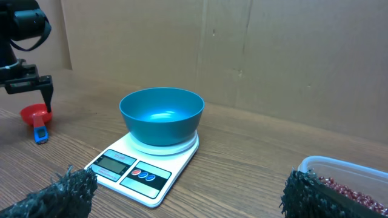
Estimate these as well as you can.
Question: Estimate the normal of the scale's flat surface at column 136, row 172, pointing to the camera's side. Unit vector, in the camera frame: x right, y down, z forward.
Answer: [0.01, -0.86, -0.52]

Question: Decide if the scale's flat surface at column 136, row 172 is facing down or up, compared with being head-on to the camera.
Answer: up

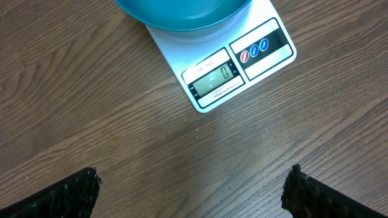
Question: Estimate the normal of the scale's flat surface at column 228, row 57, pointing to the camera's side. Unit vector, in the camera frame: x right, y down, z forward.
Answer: [-0.01, 0.13, -0.99]

